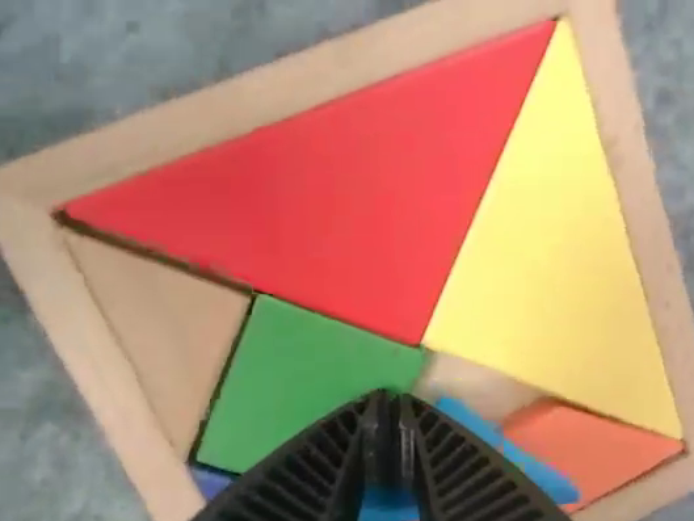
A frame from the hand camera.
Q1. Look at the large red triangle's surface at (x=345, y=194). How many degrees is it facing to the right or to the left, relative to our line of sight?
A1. 4 deg to the right

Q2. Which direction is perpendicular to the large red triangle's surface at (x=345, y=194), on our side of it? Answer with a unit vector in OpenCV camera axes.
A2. (0.07, 0.12, -0.99)

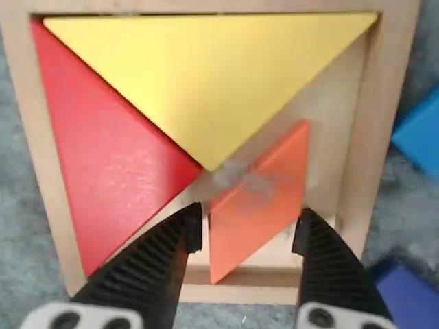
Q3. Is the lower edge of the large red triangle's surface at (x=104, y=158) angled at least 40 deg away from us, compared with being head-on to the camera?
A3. No

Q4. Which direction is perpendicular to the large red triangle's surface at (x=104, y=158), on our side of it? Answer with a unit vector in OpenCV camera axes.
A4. (-0.08, 0.40, -0.91)

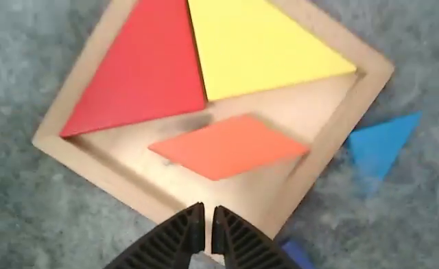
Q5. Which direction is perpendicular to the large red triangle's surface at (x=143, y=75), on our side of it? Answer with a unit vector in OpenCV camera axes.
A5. (-0.02, 0.05, -1.00)

